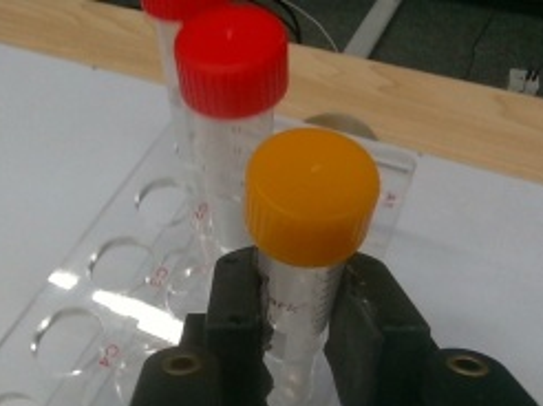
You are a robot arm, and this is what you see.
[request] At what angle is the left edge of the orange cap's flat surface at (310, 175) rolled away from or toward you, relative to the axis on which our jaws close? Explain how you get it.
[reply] Normal (right, down, forward): [0.01, -0.64, -0.77]
Line between the fingertips: [1.00, 0.01, 0.05]
Result: 2° away
